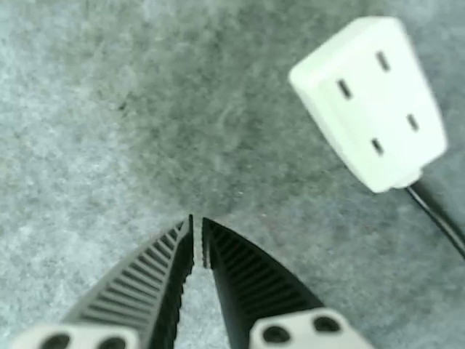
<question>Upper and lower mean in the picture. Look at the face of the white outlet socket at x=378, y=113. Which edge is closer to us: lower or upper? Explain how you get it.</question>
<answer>Normal (right, down, forward): [0.10, 0.43, -0.90]
Result: The upper edge.</answer>
